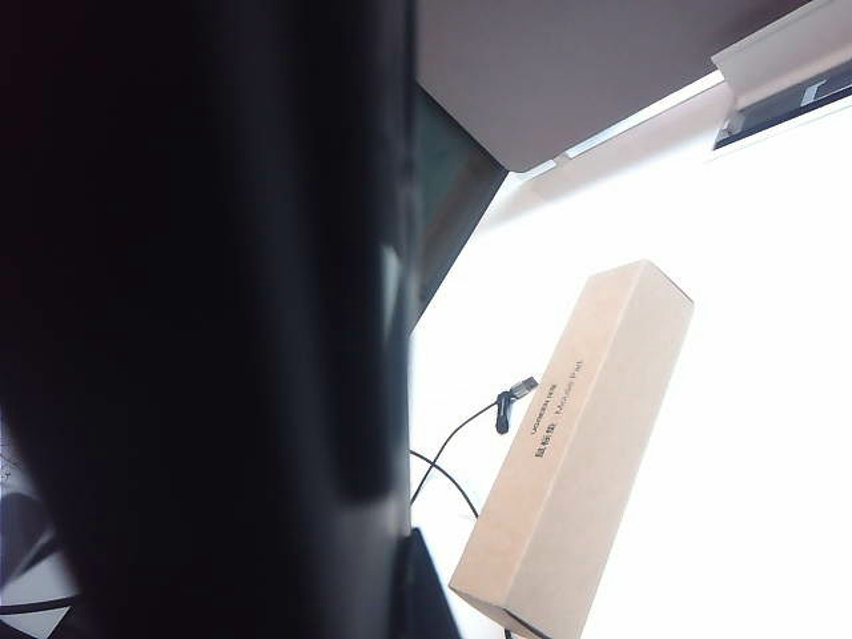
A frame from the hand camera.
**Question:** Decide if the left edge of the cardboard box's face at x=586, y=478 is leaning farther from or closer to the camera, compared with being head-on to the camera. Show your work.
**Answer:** Normal (right, down, forward): x=0.47, y=-0.18, z=-0.87
Result: Closer.

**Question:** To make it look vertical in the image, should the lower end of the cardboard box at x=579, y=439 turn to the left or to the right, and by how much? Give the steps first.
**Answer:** Ends: lower x=515, y=632; upper x=640, y=260
Result: Turn it right by 19°.

